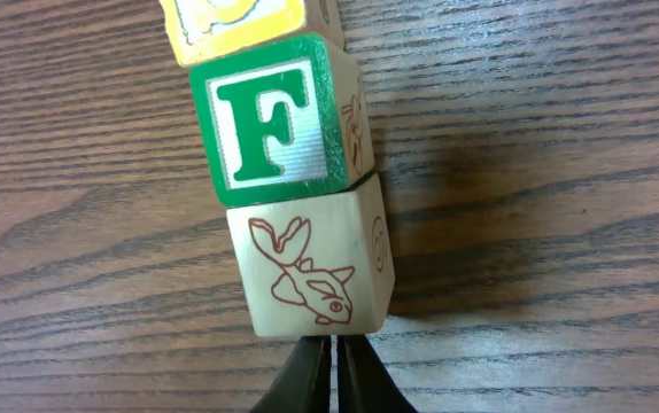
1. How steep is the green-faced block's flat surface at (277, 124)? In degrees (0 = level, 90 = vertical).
0°.
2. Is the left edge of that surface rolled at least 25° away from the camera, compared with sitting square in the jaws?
No.
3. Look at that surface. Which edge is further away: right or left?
Left.
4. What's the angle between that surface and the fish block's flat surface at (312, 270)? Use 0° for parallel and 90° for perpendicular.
3°.
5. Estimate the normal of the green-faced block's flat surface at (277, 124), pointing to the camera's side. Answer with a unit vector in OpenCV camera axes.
[-0.27, 0.21, -0.94]
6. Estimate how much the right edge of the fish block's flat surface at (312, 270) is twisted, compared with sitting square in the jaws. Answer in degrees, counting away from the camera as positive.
-12
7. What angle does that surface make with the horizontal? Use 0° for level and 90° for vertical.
3°.
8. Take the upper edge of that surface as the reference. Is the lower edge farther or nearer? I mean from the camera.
Farther.
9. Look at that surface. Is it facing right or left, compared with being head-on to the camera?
Left.
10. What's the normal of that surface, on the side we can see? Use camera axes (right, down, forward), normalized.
[-0.21, 0.21, -0.95]
